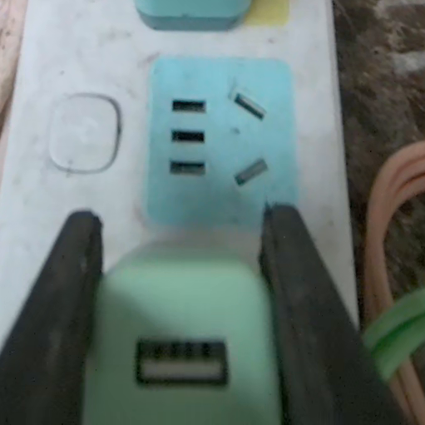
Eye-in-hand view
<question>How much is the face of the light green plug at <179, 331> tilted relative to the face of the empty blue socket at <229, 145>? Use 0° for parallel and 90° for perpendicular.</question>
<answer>3°.</answer>
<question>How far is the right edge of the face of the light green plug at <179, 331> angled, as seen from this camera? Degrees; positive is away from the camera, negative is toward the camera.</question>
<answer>-3</answer>
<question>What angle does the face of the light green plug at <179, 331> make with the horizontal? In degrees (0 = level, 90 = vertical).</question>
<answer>3°.</answer>
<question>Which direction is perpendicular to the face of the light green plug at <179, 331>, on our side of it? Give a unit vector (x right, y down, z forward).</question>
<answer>[0.01, -0.04, -1.00]</answer>
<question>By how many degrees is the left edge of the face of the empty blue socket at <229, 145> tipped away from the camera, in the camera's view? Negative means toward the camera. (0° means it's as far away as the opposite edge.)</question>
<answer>-4</answer>
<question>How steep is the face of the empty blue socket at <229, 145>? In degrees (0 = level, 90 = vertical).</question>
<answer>1°.</answer>
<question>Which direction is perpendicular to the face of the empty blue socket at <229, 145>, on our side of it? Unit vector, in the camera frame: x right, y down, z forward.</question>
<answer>[0.04, 0.00, -1.00]</answer>
